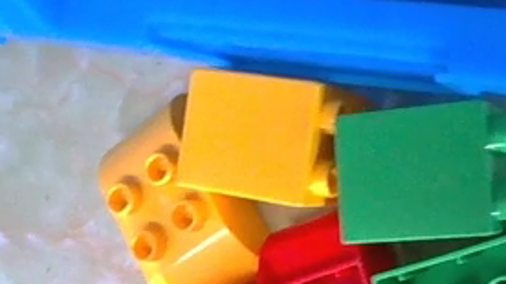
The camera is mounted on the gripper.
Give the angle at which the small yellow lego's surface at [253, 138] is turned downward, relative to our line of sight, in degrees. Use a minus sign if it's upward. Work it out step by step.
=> Normal (right, down, forward): (-0.55, -0.05, -0.83)
Result: -3
